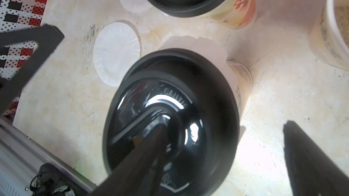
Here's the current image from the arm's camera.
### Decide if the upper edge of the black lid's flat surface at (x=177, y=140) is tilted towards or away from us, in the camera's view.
towards us

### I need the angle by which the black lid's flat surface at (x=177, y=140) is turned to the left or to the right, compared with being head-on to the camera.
31° to the left

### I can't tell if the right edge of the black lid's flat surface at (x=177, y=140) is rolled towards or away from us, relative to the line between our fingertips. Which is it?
towards us

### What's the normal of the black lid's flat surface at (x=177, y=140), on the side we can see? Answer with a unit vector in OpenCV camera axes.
[-0.50, 0.26, -0.83]

